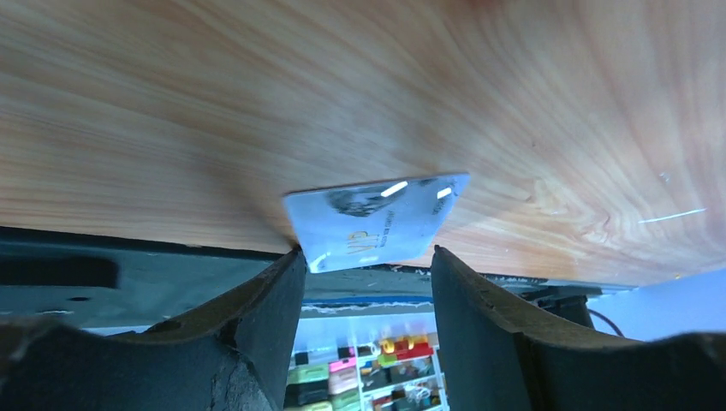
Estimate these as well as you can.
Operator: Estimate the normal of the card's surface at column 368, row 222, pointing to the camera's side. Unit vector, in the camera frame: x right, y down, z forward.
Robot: [0.14, 0.91, -0.38]
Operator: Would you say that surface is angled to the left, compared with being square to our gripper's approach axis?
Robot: No
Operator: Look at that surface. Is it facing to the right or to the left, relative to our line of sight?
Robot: Right
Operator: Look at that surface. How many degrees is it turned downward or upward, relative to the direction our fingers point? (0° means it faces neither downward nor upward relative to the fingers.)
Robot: Down by 17°
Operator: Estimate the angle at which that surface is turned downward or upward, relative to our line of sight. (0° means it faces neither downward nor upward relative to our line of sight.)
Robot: Down by 70°
